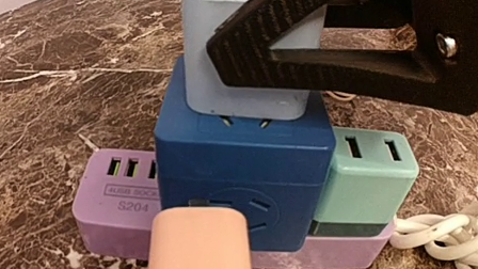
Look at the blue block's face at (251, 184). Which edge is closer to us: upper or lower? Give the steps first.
Normal (right, down, forward): [0.04, 0.63, -0.78]
Result: The upper edge.
